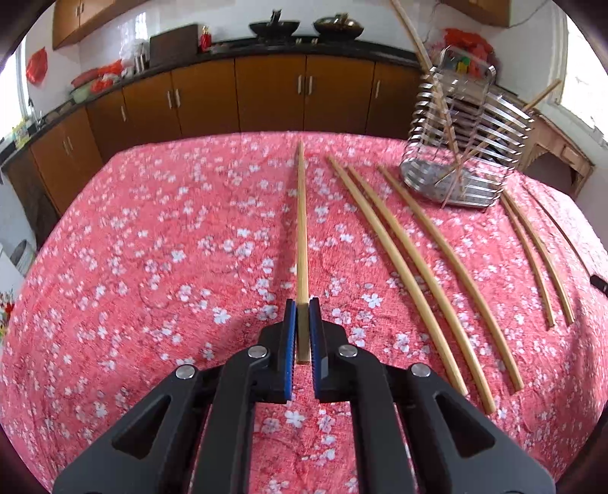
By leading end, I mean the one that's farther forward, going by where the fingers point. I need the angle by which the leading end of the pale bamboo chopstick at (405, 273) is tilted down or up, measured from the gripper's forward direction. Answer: 34 deg up
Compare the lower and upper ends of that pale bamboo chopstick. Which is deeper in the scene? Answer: upper
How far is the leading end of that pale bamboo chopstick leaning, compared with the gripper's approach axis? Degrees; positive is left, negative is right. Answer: 17
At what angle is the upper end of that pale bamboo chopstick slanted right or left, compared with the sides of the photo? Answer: 29 deg left
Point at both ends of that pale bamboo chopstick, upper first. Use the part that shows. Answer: (329, 156) and (462, 396)
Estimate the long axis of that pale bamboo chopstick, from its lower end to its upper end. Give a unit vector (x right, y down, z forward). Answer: [-0.24, -0.74, 0.63]
